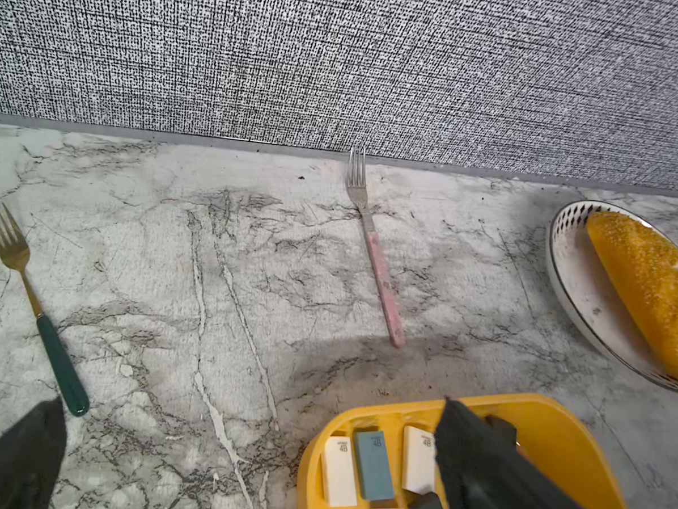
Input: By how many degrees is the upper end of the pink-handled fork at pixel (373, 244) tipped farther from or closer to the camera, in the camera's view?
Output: 23° farther.
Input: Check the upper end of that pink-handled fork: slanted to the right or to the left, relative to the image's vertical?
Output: Left.
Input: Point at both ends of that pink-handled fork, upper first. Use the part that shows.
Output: (347, 150) and (401, 347)
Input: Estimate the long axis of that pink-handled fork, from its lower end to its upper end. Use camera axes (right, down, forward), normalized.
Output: (-0.20, -0.91, 0.36)
